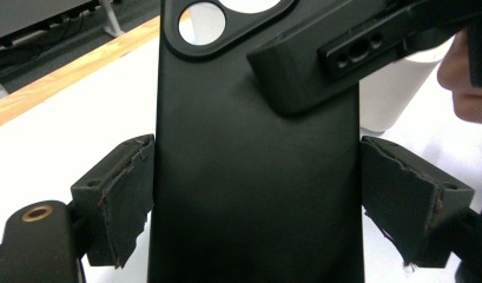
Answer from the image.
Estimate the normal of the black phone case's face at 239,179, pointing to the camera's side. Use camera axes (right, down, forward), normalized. (-0.06, -0.15, -0.99)
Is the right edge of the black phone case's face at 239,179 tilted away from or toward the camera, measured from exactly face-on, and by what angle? Toward by 4°
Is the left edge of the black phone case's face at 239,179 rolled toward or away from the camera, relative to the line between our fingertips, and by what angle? Away by 5°
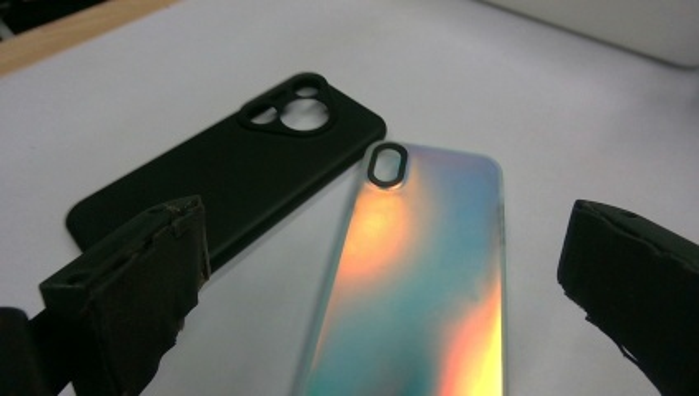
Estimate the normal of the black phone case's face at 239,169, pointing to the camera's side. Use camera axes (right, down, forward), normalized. (0.02, -0.58, -0.81)
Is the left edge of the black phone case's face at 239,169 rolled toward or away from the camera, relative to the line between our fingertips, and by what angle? Toward by 1°
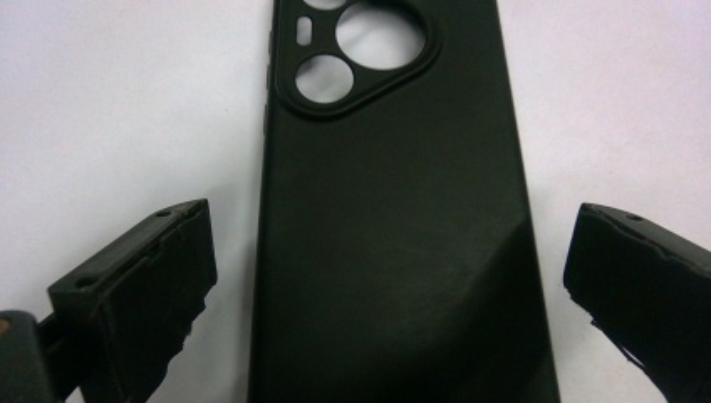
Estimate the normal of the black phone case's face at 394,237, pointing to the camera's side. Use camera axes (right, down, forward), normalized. (0.04, -0.29, -0.96)
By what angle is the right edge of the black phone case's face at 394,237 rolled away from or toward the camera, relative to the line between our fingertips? Away by 2°
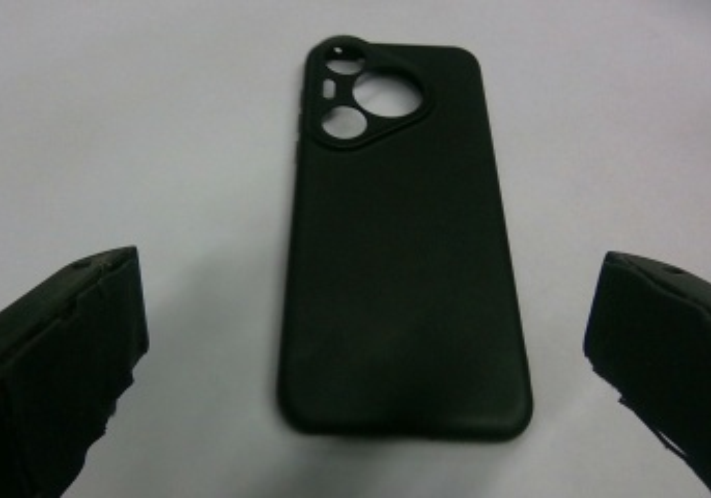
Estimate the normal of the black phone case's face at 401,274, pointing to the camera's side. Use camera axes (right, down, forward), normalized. (0.08, -0.45, -0.89)
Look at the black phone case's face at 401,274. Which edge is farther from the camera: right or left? Right
